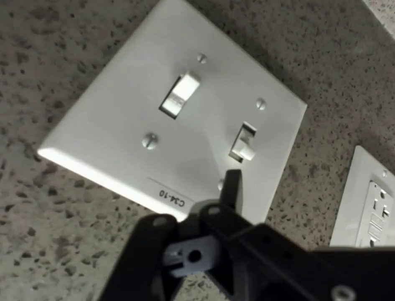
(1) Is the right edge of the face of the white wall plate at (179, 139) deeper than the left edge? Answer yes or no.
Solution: yes
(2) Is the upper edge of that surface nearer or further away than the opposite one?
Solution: further away
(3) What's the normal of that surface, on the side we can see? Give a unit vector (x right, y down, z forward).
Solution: (0.40, -0.20, -0.89)
